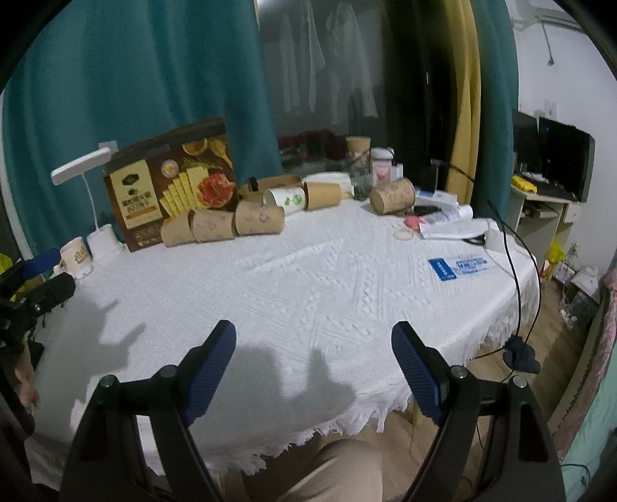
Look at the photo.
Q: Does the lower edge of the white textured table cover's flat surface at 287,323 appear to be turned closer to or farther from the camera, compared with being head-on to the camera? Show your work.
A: Normal (right, down, forward): x=-0.10, y=-0.84, z=-0.54
Result: Closer
